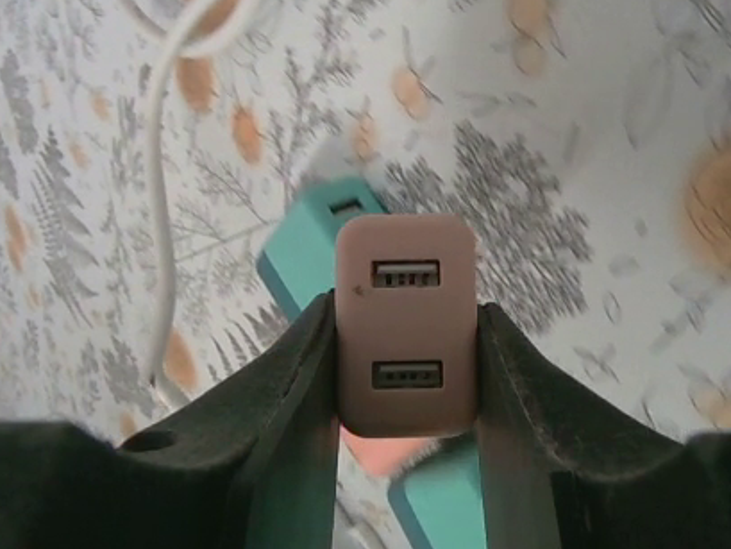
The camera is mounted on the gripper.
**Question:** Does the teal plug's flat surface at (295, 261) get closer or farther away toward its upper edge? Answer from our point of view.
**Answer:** closer

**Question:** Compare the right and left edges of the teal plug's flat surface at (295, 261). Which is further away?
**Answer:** left

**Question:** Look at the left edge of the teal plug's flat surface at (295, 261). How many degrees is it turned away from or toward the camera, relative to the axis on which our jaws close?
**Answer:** 42 degrees away

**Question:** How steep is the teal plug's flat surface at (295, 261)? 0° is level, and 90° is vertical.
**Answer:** 4 degrees

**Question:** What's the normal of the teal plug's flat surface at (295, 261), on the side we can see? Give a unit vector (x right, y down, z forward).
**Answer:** [-0.72, 0.29, -0.63]

